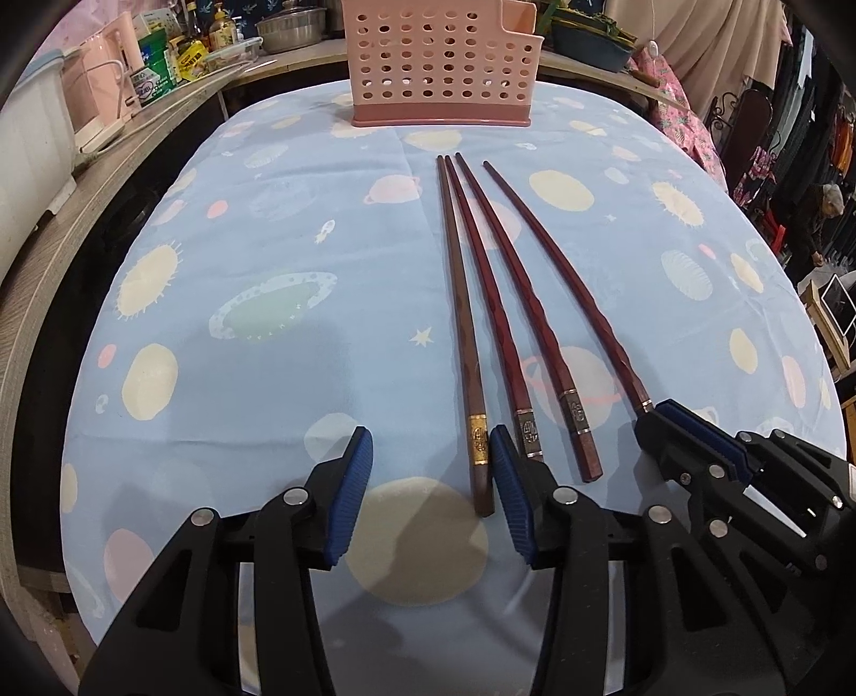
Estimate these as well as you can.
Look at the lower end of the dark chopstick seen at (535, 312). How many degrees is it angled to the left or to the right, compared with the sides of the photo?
right by 23 deg
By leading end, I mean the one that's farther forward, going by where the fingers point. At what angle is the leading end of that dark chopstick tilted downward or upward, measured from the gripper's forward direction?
up by 46 deg
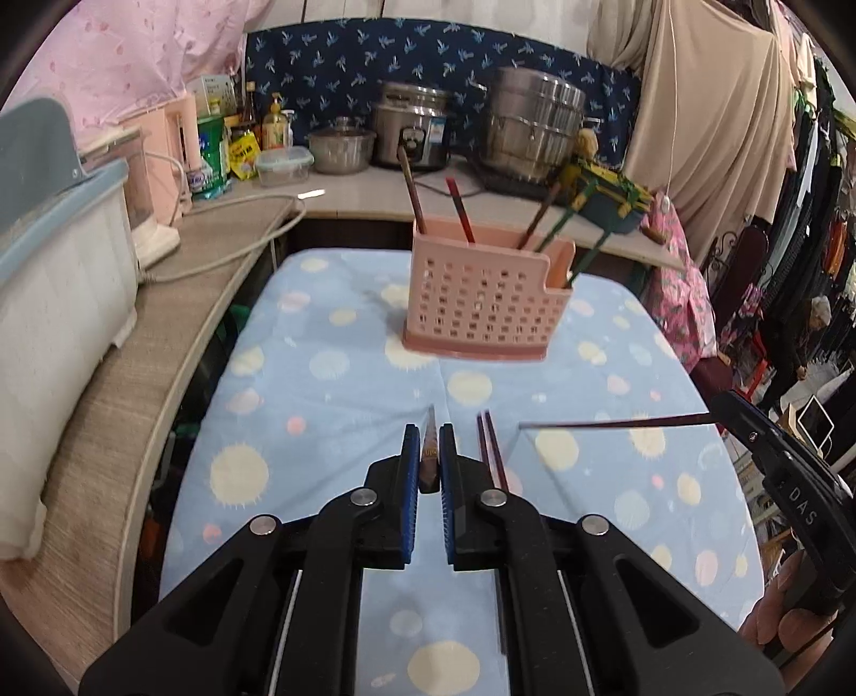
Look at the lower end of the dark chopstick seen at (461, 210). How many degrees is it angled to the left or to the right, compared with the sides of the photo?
right by 19 deg
